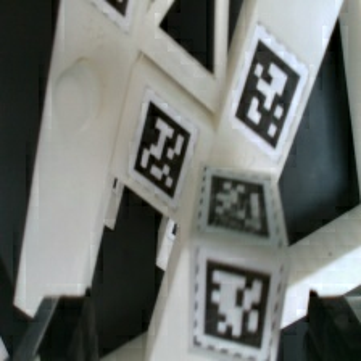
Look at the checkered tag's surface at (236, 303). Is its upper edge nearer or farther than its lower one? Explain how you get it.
Normal (right, down, forward): (-0.19, 0.43, -0.88)
Result: nearer

